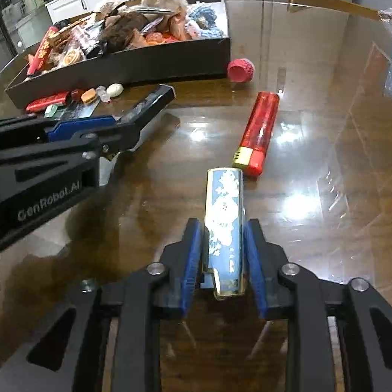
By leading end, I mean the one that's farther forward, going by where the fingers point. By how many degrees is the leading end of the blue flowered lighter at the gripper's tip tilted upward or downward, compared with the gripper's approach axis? 37° upward
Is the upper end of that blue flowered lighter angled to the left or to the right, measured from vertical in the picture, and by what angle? 3° to the right
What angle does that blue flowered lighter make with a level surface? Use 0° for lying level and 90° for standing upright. 4°
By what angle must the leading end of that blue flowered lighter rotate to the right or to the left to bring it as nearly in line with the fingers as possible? turn it 4° to the left
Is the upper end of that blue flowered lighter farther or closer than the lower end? farther
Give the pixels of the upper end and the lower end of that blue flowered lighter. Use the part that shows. 227,167 and 220,298
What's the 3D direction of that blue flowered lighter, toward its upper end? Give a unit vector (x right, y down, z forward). [0.11, -0.86, 0.50]
